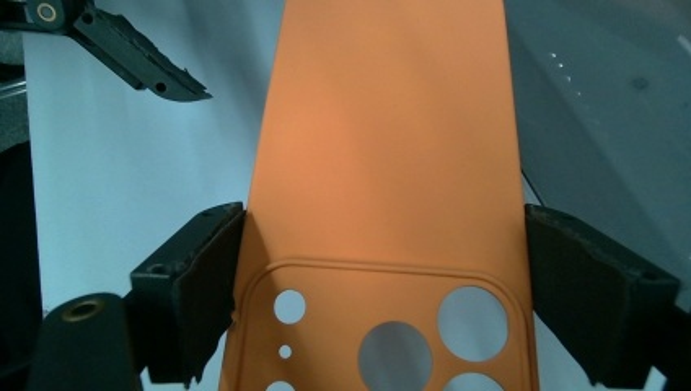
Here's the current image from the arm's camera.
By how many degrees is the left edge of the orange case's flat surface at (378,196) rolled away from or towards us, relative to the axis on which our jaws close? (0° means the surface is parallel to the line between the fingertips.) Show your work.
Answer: Normal (right, down, forward): x=-0.02, y=-0.36, z=-0.93
Line between the fingertips: x=1.00, y=0.01, z=0.01
Result: Away from us by 2°
